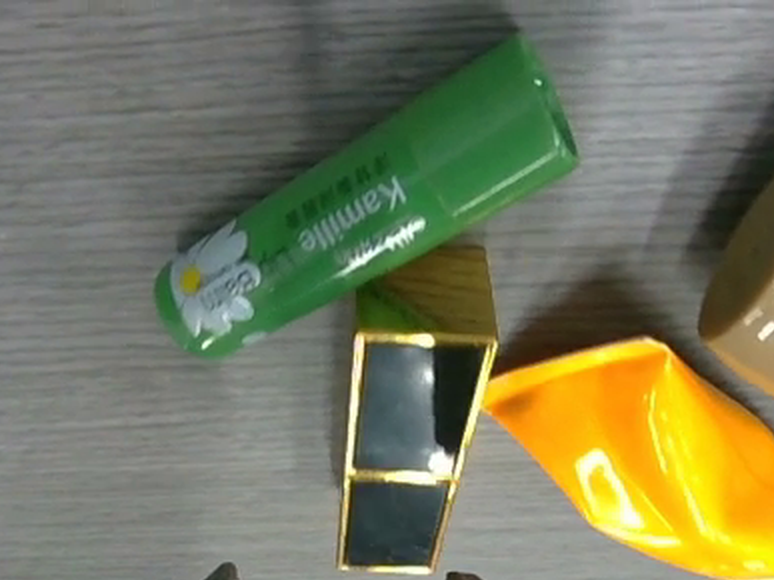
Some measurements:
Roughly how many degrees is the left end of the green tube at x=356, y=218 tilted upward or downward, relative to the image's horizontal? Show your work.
Ends: left x=171, y=332; right x=556, y=96
Result: 32 deg down
